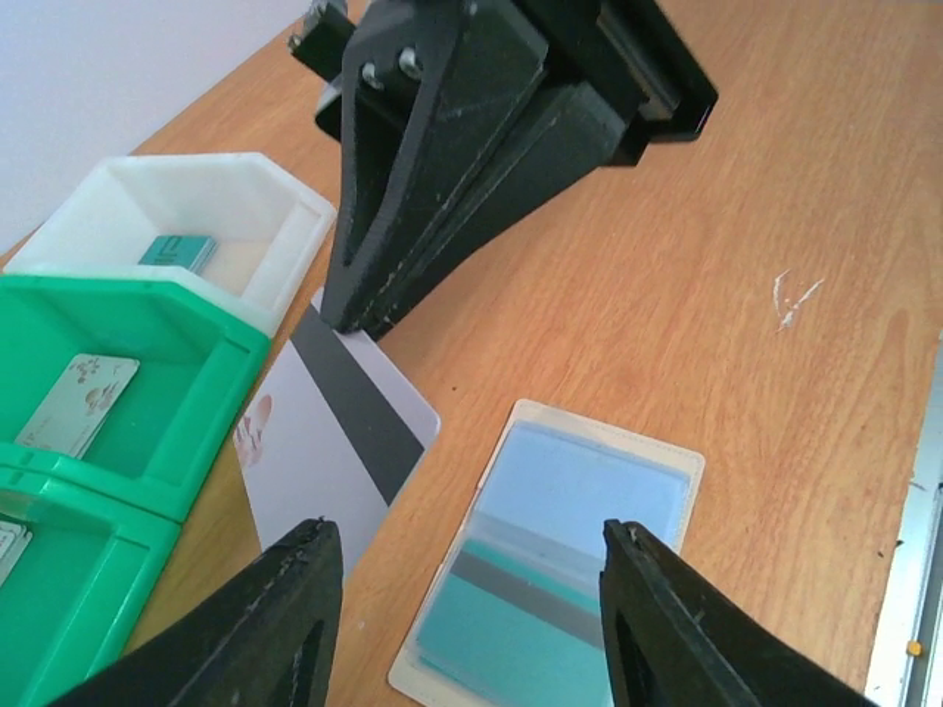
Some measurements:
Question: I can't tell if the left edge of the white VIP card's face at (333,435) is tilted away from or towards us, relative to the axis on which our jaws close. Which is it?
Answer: away

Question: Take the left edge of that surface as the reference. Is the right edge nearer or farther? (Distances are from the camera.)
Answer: nearer

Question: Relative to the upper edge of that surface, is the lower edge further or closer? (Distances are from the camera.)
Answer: closer

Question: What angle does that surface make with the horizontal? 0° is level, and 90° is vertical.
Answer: 35°

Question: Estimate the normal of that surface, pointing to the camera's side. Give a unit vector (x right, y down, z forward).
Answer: (-0.70, -0.36, -0.61)

